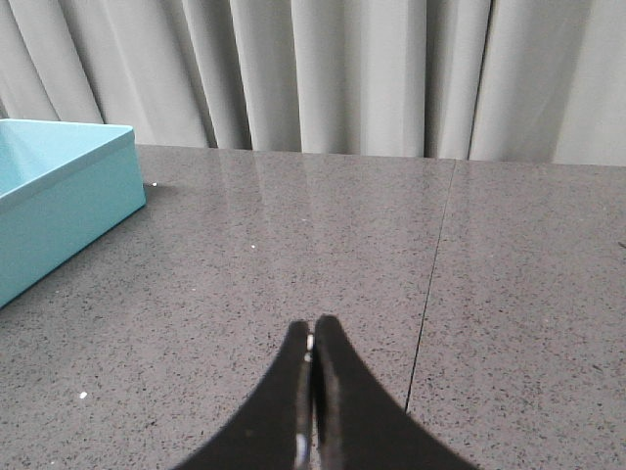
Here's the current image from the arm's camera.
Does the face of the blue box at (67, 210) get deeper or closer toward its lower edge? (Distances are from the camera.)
Deeper.
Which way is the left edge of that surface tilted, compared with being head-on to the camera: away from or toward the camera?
Toward.
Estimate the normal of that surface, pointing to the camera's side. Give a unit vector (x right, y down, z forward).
x=0.93, y=0.20, z=-0.31
